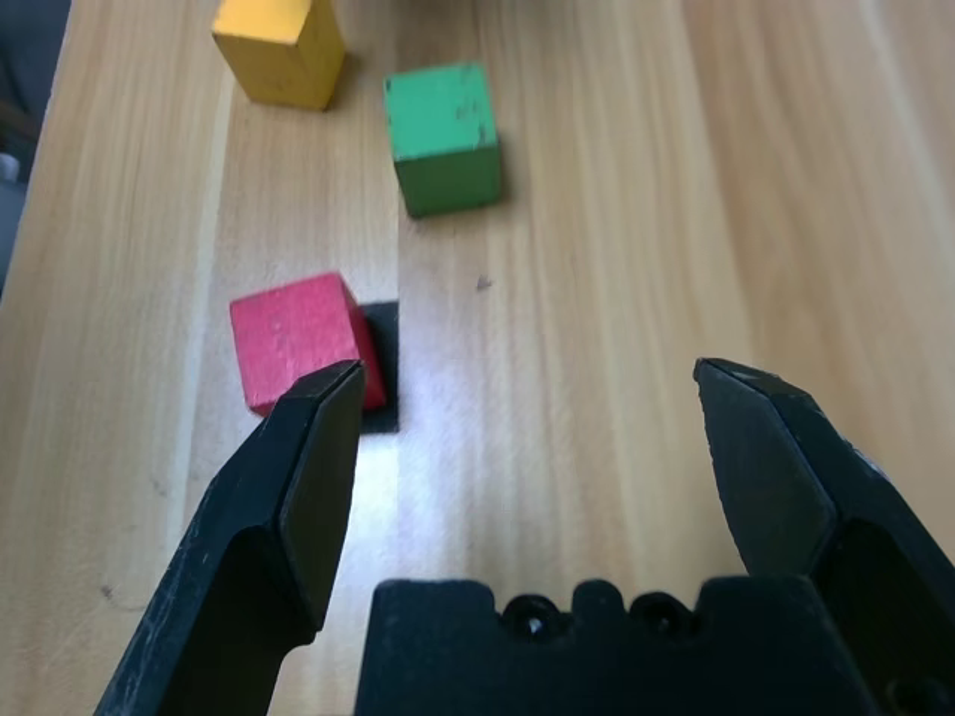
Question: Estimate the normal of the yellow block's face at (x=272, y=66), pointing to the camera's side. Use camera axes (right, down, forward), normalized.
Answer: (-0.20, 0.91, -0.36)

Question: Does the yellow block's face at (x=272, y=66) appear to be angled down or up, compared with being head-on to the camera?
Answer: Down

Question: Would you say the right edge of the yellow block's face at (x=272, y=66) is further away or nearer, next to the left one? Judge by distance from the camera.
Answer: Nearer

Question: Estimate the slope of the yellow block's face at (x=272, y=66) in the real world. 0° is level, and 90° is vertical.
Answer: 88°

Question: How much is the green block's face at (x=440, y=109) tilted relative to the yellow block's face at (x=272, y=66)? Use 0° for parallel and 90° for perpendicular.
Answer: 88°

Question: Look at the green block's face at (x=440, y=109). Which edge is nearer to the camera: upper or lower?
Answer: The lower edge

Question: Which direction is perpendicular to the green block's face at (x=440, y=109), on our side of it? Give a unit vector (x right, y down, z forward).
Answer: (-0.01, -0.34, -0.94)

